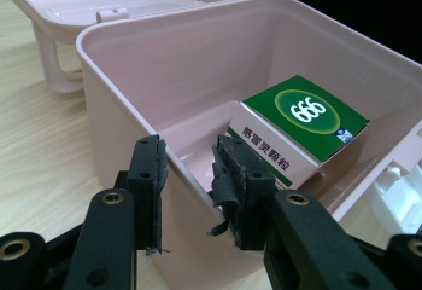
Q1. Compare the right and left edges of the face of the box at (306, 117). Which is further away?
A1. right

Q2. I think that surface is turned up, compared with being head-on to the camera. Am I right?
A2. yes

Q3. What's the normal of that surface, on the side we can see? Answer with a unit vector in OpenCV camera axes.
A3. [0.28, -0.61, -0.74]

